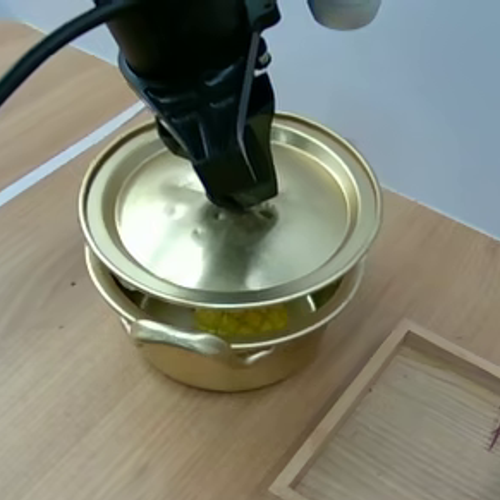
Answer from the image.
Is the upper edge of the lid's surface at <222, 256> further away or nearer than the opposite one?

further away

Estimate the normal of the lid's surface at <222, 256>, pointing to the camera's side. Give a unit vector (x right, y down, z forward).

(0.02, -0.68, -0.73)

